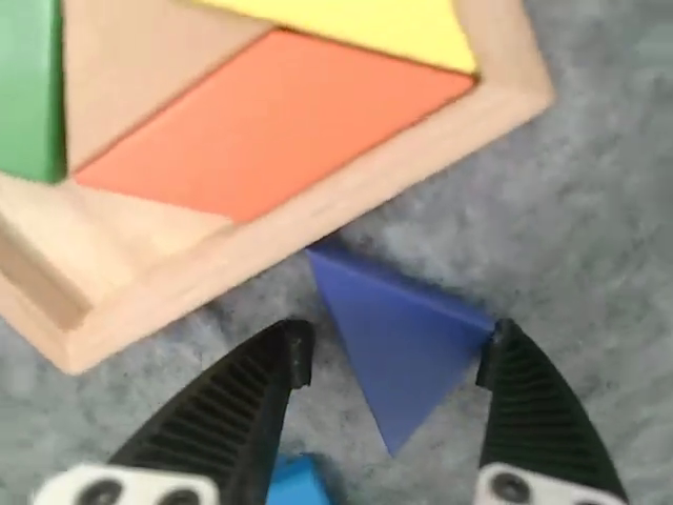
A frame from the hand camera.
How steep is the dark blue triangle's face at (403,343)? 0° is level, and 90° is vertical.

1 deg

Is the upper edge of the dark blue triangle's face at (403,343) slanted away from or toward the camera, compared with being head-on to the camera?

toward

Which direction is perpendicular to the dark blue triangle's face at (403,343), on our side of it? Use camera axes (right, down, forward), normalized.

x=0.01, y=0.47, z=-0.88

